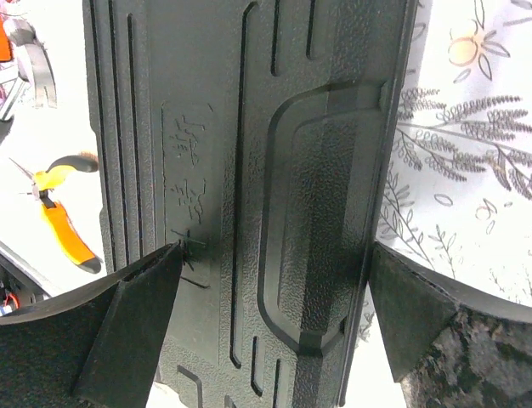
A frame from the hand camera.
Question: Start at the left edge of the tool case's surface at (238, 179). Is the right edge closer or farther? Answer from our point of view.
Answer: closer

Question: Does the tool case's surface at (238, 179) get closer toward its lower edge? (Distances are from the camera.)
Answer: no

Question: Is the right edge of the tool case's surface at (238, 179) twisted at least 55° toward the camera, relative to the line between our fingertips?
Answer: no

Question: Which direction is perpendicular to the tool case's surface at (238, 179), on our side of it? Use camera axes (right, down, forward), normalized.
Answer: [-0.57, 0.22, -0.79]

